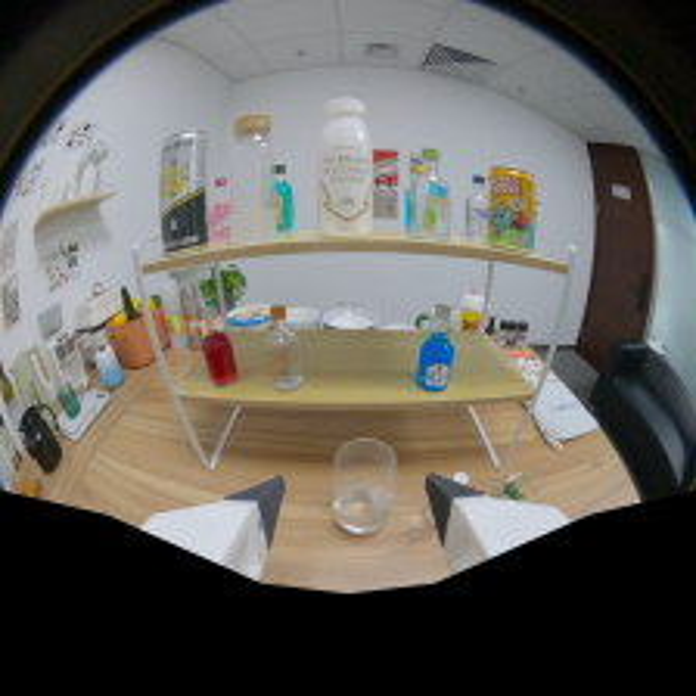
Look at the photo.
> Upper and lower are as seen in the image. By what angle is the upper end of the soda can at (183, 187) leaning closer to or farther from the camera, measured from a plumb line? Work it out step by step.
Ends: upper (187, 132); lower (185, 245)
Axis, lower to upper (right, down, forward): [0.03, -0.87, -0.49]
Up: [-0.01, -0.89, -0.46]
Result: 2° closer.
